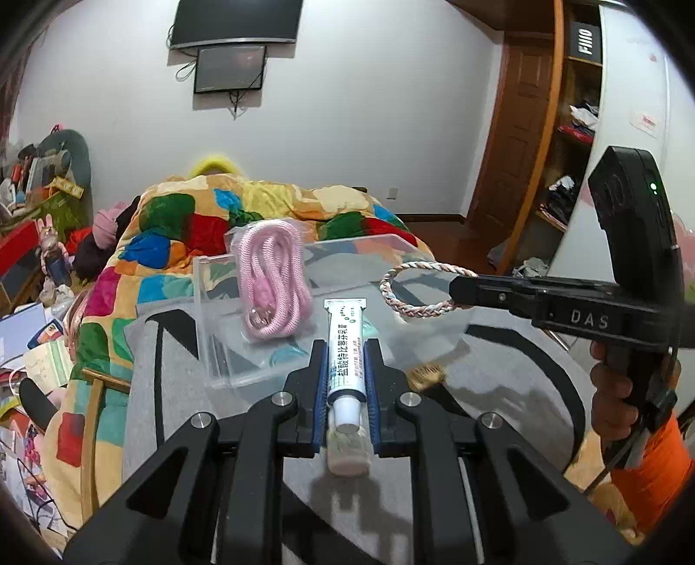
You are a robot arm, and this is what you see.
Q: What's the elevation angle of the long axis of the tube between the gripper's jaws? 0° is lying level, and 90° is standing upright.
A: 5°
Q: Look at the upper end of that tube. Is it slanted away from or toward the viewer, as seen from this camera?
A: away from the viewer
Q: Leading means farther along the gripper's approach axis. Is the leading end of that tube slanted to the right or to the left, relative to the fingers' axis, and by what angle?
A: 1° to the left
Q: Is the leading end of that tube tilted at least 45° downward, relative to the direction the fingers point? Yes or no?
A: no
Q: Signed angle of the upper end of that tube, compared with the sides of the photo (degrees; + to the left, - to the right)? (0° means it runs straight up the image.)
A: 1
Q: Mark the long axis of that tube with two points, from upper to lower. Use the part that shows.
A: (344, 298) and (347, 433)
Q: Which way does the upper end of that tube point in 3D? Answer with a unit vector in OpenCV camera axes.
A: (-0.02, -0.62, 0.78)
